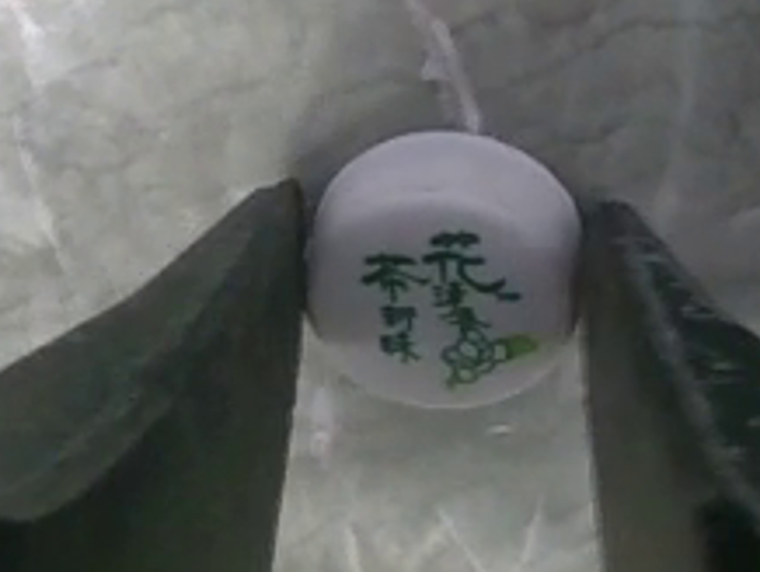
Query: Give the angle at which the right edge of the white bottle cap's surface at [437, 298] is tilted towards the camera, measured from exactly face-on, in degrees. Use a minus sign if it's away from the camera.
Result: 6
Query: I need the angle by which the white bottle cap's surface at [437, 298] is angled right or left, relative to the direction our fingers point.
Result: 2° left
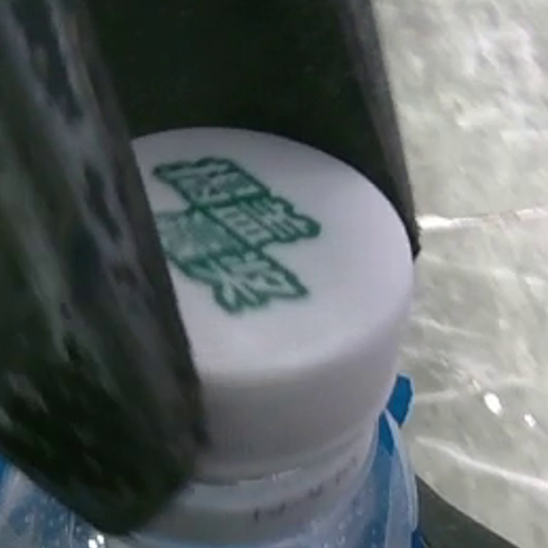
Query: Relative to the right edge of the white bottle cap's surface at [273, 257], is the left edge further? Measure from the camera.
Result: no
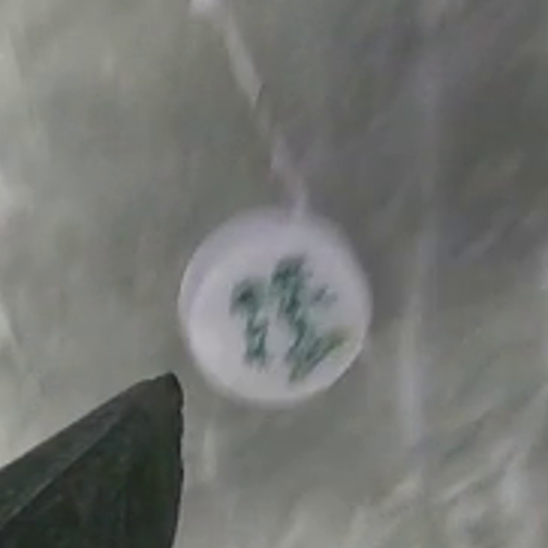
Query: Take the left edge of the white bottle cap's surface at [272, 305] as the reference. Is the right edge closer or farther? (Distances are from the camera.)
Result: farther
